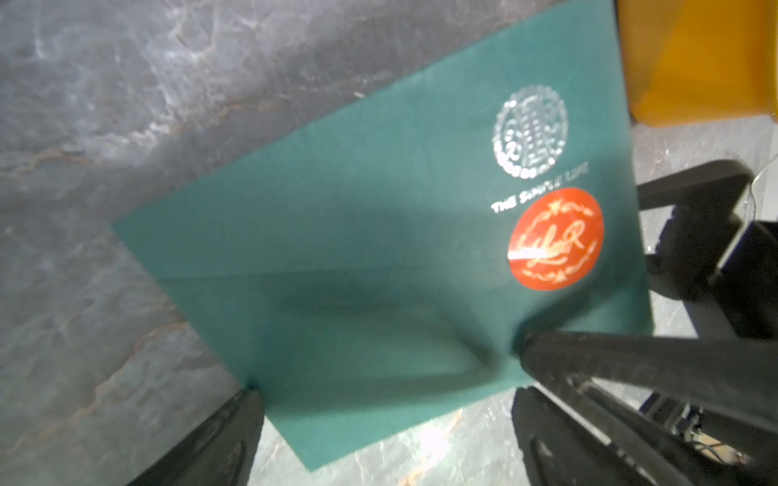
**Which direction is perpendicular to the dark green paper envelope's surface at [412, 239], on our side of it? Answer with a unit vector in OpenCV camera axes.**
x=0.11, y=0.32, z=-0.94

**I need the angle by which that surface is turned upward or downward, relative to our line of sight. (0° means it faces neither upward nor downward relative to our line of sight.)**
Down by 18 degrees.

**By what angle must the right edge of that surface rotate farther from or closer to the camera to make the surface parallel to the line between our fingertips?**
Turn it closer to the camera by 6 degrees.

